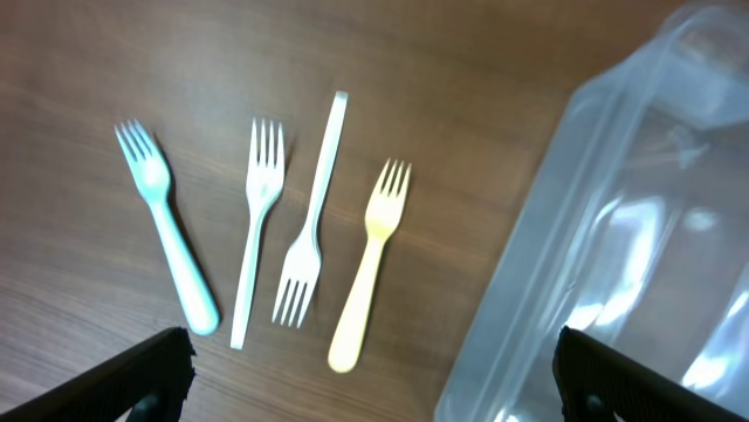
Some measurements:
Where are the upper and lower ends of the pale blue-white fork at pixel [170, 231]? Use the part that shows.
[131, 120] and [207, 334]
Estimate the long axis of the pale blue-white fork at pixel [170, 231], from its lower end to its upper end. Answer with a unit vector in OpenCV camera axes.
[-0.34, -0.94, 0.00]
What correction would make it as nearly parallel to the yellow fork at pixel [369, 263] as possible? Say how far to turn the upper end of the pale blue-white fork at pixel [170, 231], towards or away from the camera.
Turn it 17 degrees towards the camera.
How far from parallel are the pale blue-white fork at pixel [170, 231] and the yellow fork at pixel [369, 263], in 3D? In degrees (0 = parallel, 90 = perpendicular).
35 degrees.
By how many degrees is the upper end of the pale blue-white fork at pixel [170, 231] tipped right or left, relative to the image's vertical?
20 degrees left.
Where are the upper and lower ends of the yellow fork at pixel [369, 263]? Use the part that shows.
[396, 160] and [339, 372]
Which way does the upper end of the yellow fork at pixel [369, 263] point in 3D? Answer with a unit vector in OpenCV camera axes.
[0.26, -0.97, -0.01]
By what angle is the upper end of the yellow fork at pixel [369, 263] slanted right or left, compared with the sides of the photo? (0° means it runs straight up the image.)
15 degrees right.
